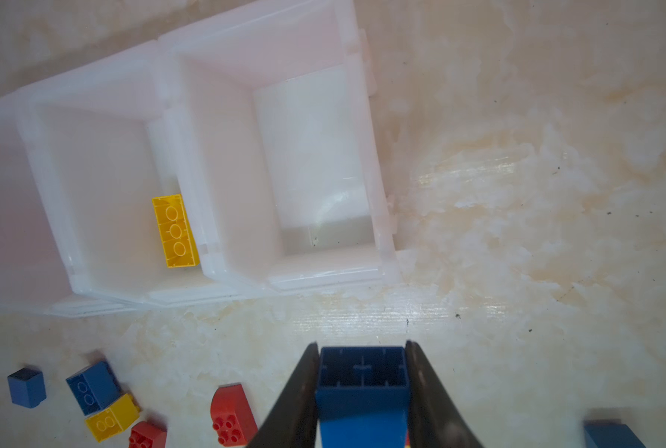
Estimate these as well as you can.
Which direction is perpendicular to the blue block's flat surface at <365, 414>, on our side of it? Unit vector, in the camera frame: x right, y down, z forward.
(-0.11, 0.40, -0.91)
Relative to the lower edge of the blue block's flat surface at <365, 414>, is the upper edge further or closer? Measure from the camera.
closer
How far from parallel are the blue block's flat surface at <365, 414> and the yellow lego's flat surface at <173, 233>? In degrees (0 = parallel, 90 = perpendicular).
14 deg
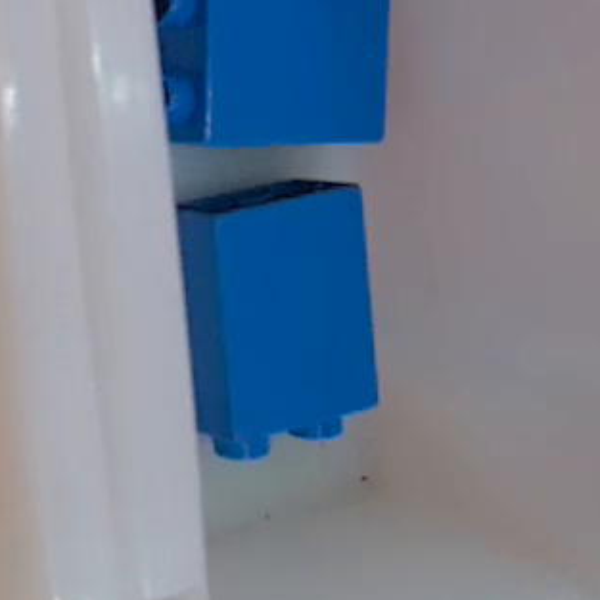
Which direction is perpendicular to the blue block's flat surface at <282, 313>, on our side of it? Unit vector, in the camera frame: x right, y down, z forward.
(0.66, 0.12, -0.74)
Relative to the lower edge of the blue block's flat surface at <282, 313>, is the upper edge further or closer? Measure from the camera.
closer
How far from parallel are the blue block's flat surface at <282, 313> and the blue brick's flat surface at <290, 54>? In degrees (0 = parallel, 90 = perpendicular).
2 deg
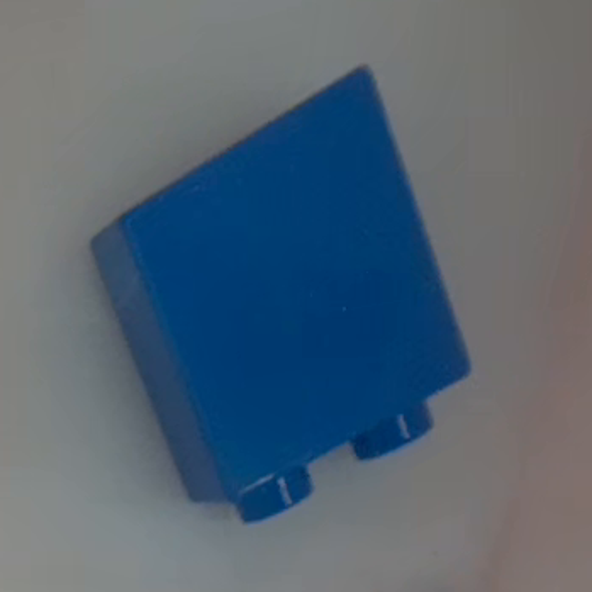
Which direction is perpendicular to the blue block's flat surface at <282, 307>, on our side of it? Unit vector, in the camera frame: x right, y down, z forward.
(0.37, -0.14, -0.92)
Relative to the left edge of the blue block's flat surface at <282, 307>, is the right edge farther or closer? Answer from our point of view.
farther
